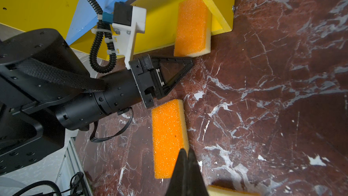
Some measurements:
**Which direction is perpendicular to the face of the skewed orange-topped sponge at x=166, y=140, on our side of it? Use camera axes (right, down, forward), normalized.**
[-0.68, -0.15, -0.72]

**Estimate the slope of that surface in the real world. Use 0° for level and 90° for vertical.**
0°

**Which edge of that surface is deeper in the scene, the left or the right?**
Left

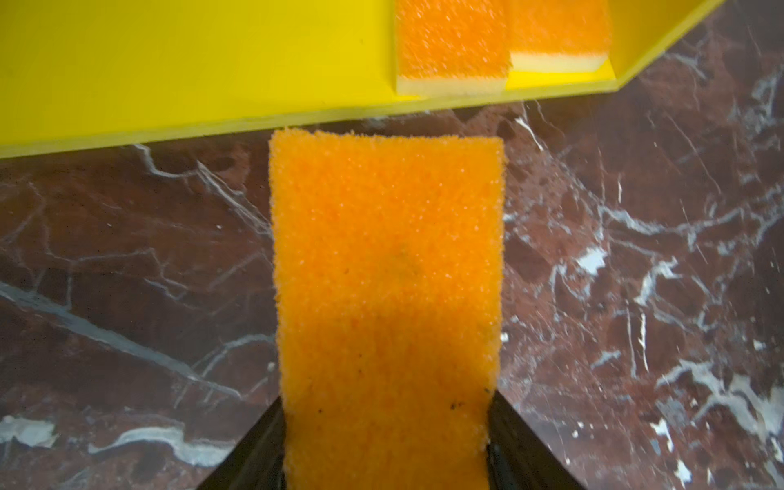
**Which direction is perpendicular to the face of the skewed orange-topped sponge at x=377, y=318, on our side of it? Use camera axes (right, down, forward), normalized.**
[0.04, 0.03, -1.00]

